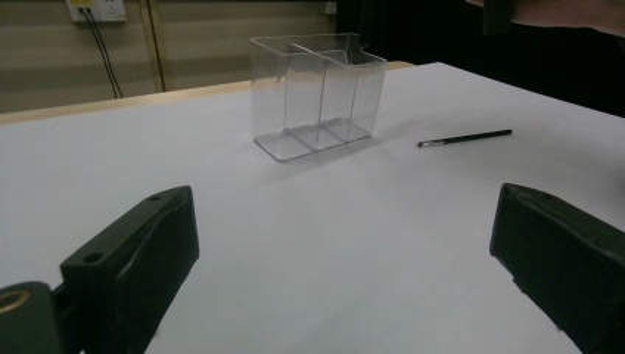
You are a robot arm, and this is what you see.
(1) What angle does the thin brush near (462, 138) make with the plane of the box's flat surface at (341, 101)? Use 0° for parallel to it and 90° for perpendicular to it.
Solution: 13 degrees
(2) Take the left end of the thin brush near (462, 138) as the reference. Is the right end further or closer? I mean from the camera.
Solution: further
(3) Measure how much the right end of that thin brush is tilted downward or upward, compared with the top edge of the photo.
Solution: 9 degrees up
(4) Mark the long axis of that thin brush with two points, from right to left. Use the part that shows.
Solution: (512, 131) and (417, 145)
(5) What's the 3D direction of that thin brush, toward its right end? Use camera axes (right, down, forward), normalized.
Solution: x=0.93, y=-0.16, z=0.34
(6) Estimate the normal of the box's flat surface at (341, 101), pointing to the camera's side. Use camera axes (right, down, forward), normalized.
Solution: x=0.57, y=0.50, z=-0.65
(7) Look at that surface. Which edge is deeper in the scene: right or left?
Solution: right
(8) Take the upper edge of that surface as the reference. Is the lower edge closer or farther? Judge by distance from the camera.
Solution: farther
